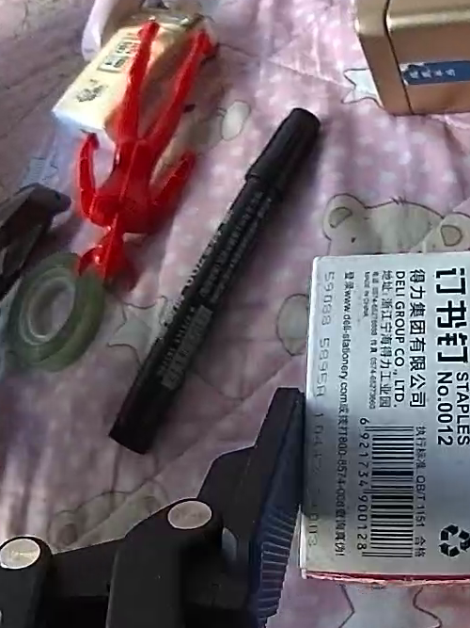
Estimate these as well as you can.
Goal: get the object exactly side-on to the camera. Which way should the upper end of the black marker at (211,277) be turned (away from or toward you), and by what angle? turn it toward me by 13 degrees
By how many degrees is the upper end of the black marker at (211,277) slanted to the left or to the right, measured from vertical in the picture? right by 28 degrees
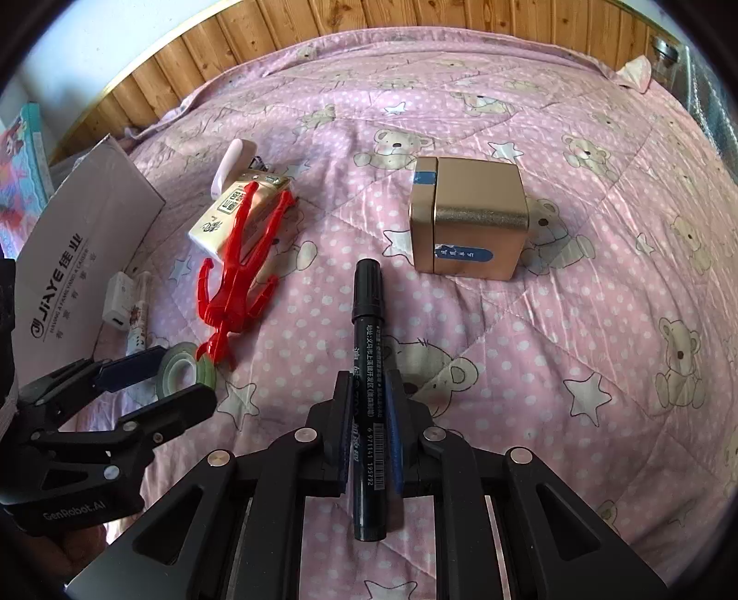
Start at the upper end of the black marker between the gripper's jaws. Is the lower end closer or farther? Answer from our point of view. closer
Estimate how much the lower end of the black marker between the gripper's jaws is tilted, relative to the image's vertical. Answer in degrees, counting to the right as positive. 0
